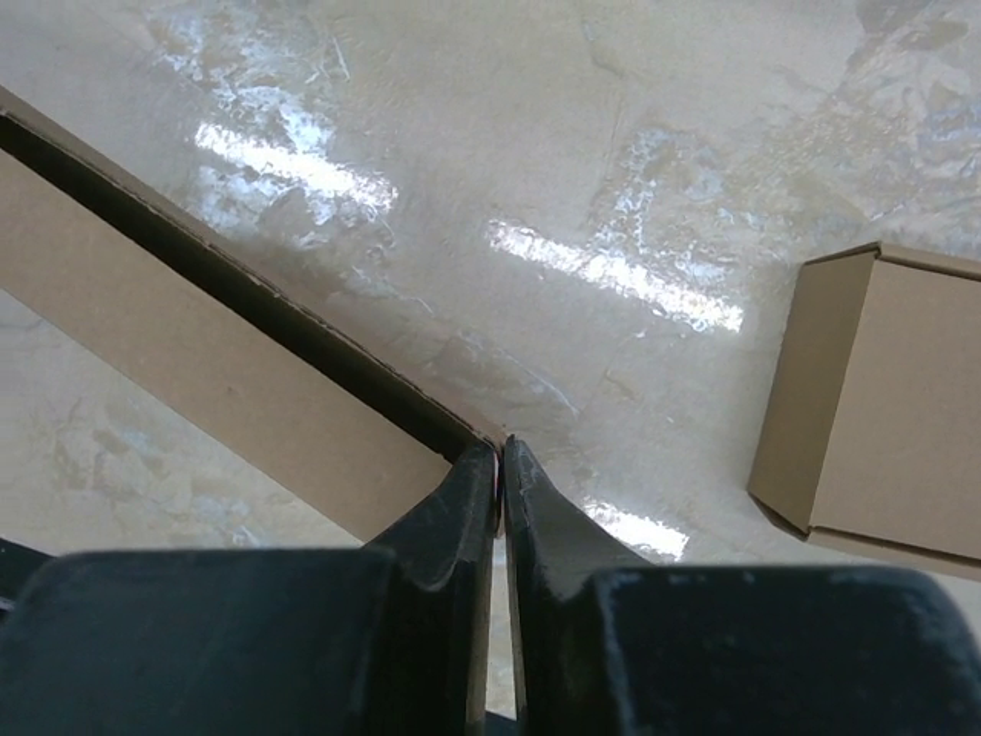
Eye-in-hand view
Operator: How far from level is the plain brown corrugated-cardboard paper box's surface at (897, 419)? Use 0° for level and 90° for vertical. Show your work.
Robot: Normal (right, down, forward): (-0.06, 0.06, -1.00)
Up: (-0.06, 0.06, -1.00)
Result: 0°
